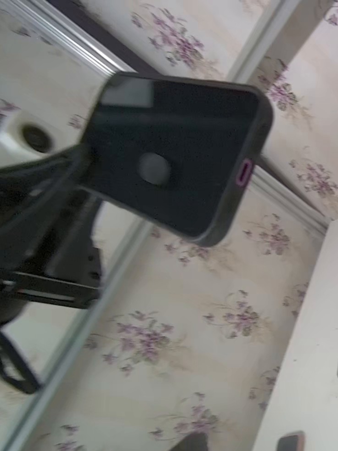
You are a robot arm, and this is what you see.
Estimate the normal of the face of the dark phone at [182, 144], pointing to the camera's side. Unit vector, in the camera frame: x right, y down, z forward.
(-0.79, -0.28, -0.54)
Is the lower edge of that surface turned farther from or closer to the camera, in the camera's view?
closer
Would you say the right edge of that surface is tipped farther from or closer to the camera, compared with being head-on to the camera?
closer
